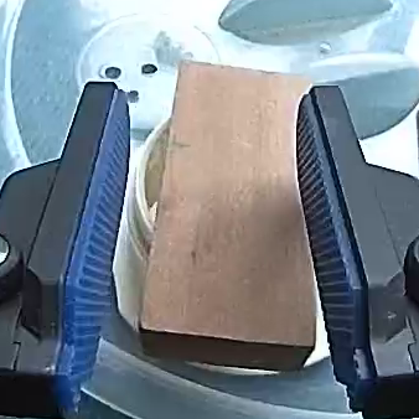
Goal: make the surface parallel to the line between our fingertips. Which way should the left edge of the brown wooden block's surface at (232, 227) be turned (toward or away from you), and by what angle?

Turn it 2° away from me

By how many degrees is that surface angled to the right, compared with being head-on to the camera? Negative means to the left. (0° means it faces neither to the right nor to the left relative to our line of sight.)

5

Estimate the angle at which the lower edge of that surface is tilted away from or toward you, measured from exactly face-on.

29° toward

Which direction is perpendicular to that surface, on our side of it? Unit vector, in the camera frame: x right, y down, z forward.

x=0.05, y=-0.50, z=-0.86

